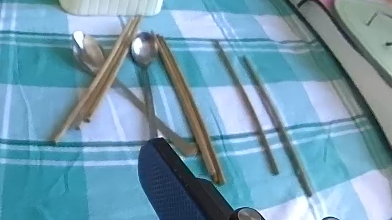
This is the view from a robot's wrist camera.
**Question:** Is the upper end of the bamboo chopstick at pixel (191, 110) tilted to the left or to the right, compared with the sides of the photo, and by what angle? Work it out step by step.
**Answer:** Ends: upper (157, 35); lower (219, 186)
Result: 22 deg to the left.

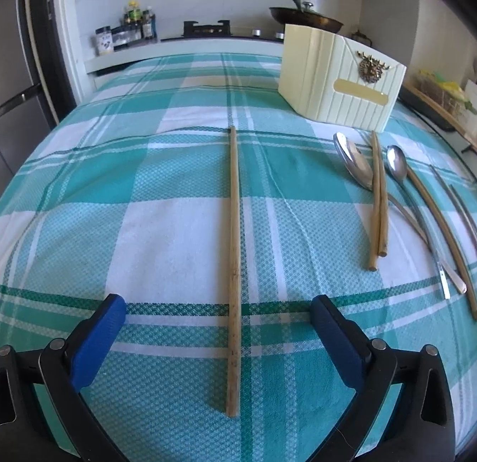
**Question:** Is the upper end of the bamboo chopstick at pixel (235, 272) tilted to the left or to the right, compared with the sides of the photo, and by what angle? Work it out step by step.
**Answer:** Ends: upper (233, 126); lower (231, 417)
Result: 0 deg.

